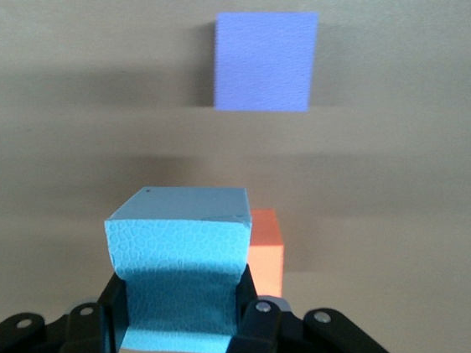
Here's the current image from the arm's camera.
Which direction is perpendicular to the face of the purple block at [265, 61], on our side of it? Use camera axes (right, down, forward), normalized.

[0.04, 0.38, -0.92]

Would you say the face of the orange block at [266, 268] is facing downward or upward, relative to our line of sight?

downward

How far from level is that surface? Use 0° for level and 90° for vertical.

2°

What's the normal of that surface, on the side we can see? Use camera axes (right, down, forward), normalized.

[0.03, 0.36, -0.93]

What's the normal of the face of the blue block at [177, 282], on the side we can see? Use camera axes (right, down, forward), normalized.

[0.01, 0.24, -0.97]

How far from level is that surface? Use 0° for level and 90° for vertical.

9°

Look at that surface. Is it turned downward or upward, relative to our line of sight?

downward

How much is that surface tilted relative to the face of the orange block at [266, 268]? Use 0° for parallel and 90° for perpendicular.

7°

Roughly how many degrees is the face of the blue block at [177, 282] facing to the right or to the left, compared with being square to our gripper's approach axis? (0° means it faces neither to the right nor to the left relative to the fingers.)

5° to the left

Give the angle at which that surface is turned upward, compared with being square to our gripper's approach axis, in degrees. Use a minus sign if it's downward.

-5

